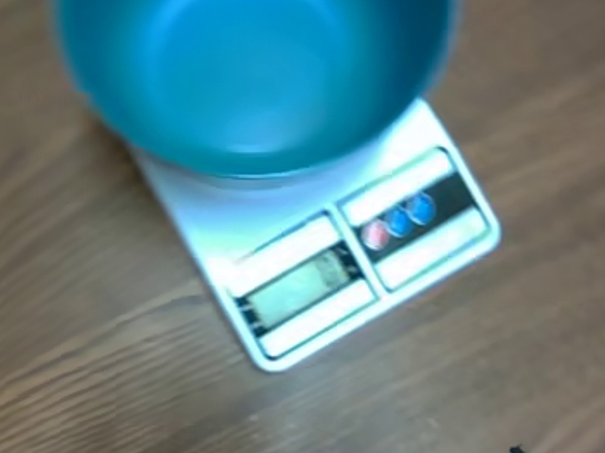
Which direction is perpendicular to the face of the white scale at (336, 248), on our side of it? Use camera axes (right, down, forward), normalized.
x=0.16, y=-0.16, z=-0.97

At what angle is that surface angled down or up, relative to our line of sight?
7° up.

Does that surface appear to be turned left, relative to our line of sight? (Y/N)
N

